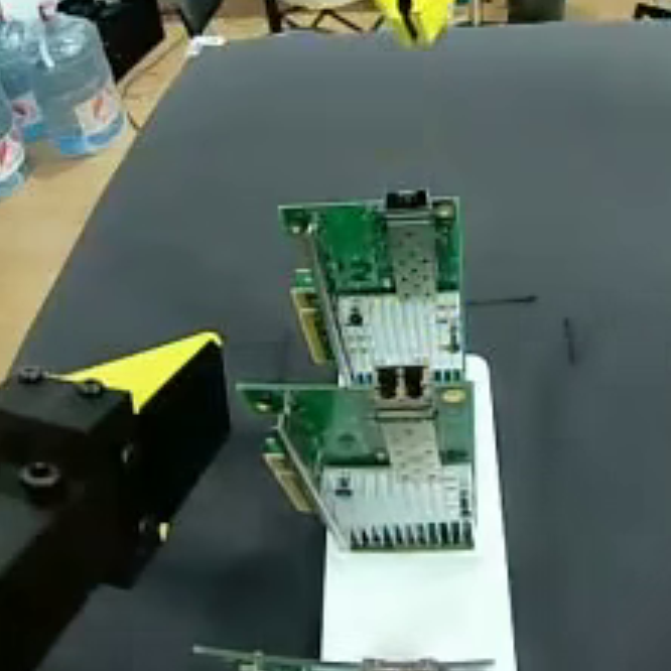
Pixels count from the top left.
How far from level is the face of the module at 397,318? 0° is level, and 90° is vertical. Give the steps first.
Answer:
Normal (right, down, forward): x=-0.06, y=0.76, z=-0.64
Up: x=-0.16, y=-0.61, z=-0.78
Result: 87 degrees
